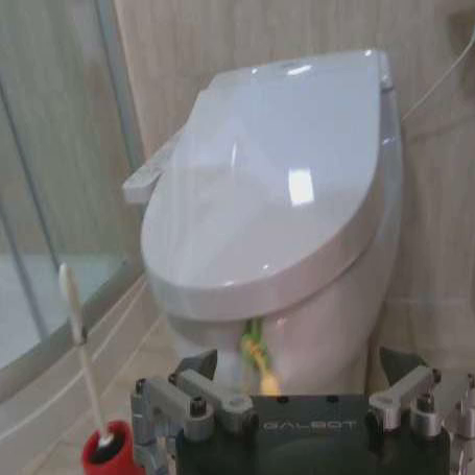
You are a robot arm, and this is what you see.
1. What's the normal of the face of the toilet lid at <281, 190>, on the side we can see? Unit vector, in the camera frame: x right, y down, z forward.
x=-0.28, y=-0.77, z=-0.57
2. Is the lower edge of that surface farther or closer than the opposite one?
Closer
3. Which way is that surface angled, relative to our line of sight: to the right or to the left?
To the left
